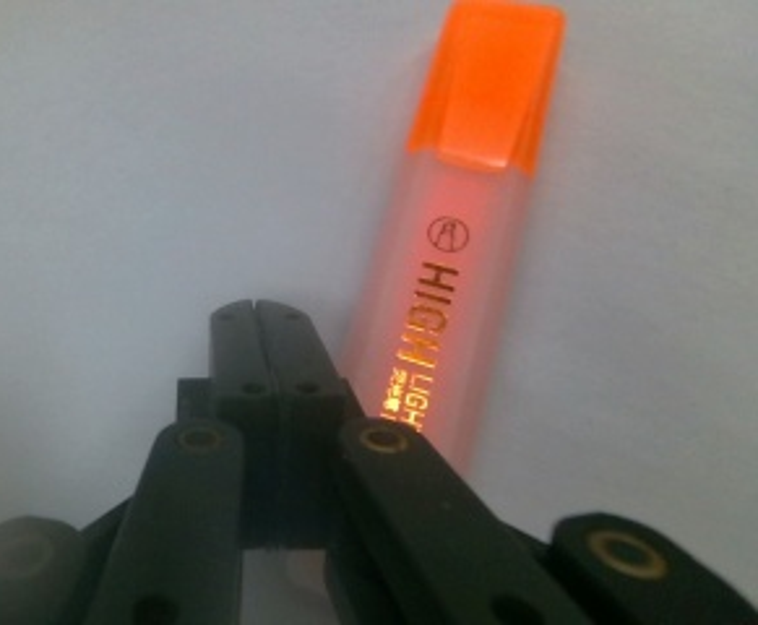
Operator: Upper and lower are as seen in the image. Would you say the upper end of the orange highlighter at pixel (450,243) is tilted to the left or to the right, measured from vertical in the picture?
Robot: To the right.
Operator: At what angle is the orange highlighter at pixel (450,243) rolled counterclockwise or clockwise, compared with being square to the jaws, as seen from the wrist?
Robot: 16° clockwise.
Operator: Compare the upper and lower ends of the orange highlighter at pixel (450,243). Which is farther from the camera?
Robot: The upper end.
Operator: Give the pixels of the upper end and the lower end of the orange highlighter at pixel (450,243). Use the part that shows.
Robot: (507,1) and (401,453)
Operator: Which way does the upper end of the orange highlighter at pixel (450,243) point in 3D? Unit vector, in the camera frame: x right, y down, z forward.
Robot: [0.23, -0.96, 0.15]
